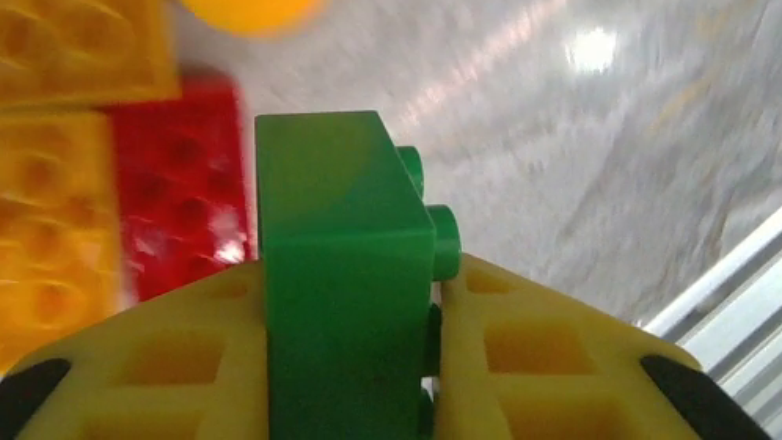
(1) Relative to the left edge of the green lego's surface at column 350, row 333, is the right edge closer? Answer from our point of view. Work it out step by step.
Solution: Normal (right, down, forward): x=0.19, y=0.53, z=-0.83
Result: no
